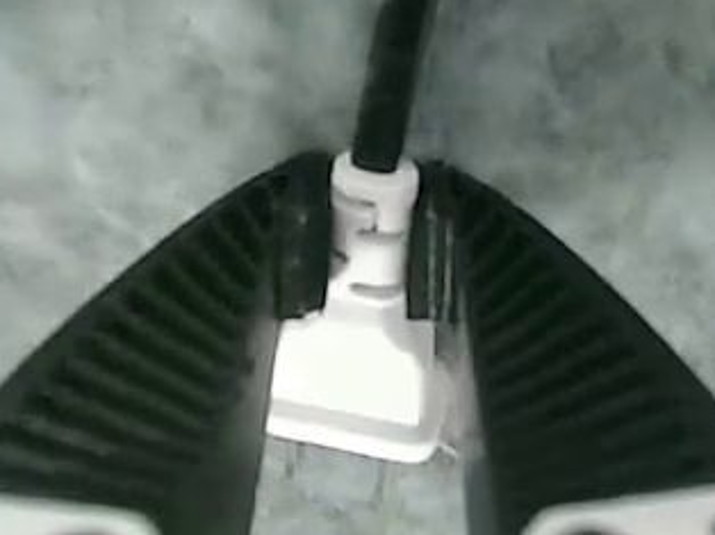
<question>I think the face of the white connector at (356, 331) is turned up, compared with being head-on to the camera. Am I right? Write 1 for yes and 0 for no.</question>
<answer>0</answer>
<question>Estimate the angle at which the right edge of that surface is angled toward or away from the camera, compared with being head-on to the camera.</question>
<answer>toward by 13 degrees</answer>
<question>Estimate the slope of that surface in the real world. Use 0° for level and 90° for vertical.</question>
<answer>5 degrees</answer>
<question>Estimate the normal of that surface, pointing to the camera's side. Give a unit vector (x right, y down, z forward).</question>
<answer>[-0.17, 0.67, -0.73]</answer>
